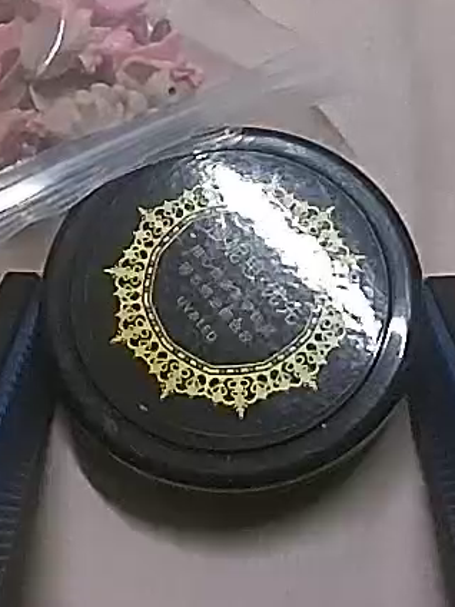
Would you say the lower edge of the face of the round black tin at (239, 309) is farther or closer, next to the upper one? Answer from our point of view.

Closer

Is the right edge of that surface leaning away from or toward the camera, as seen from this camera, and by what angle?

Toward the camera by 3°

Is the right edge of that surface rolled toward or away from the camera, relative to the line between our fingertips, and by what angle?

Toward the camera by 3°

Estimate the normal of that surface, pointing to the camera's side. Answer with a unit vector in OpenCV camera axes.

[-0.06, -0.26, -0.96]

